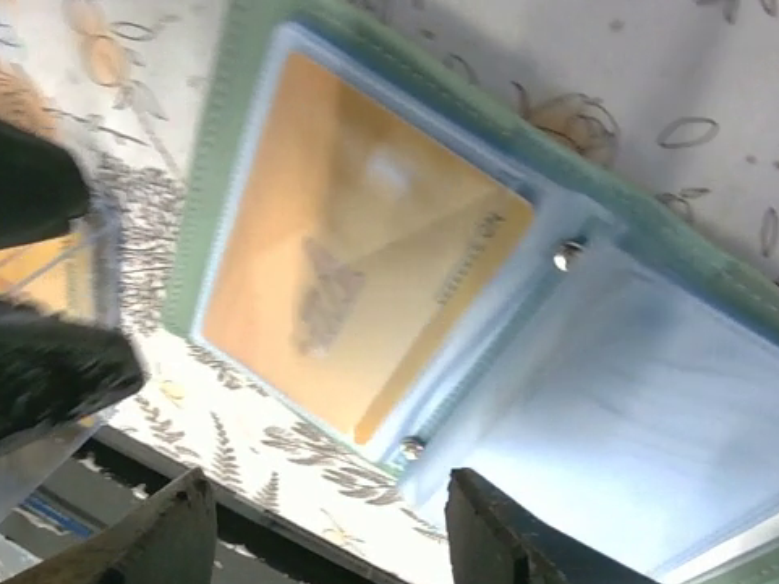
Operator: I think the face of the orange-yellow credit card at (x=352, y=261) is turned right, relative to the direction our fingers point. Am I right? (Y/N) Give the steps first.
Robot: Normal (right, down, forward): [-0.45, 0.47, -0.76]
Fingers: [-0.05, -0.66, 0.75]
Result: N
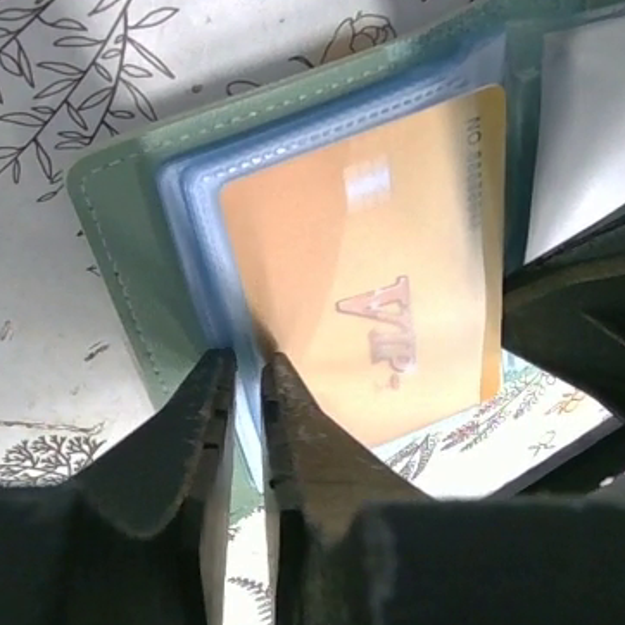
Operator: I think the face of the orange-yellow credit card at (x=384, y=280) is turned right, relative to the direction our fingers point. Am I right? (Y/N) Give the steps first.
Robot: Normal (right, down, forward): [0.39, 0.54, -0.75]
Fingers: [-0.05, -0.80, 0.60]
Result: Y
